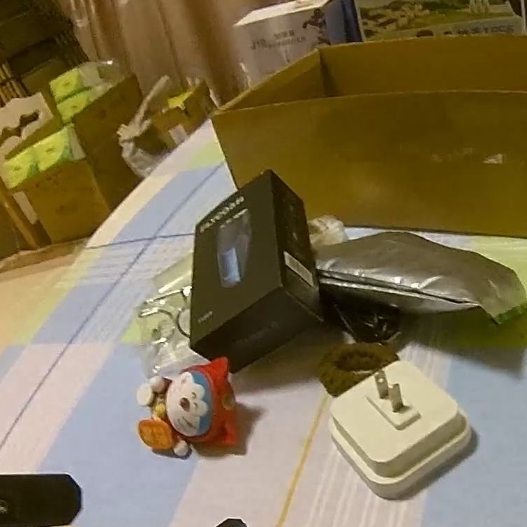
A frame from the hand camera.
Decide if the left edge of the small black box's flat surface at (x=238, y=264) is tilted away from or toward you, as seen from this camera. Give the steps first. Normal (right, down, forward): (-0.64, -0.53, -0.56)
Result: away from me
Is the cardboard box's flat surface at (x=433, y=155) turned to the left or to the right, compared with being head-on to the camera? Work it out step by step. Normal (right, down, forward): (-0.49, 0.62, -0.61)
Result: to the left
